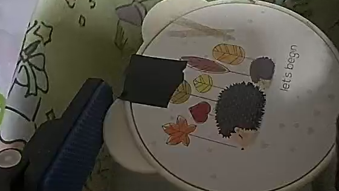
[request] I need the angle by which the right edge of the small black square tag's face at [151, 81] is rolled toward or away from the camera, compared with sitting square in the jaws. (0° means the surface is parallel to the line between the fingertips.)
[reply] 0 degrees
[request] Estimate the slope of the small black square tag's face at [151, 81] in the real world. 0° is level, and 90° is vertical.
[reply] 3 degrees
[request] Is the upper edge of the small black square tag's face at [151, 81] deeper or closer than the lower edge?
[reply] deeper
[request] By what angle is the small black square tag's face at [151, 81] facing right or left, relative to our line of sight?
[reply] left by 10 degrees
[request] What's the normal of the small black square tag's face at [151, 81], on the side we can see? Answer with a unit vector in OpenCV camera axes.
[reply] (-0.12, -0.40, -0.91)
